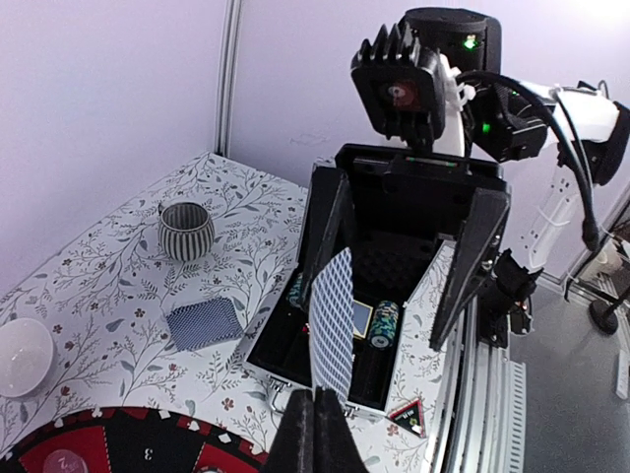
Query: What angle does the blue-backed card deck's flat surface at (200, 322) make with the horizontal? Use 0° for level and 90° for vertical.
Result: 8°
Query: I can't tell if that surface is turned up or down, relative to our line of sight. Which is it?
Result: up
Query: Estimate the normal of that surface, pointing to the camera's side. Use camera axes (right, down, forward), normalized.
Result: x=0.22, y=-0.65, z=-0.73
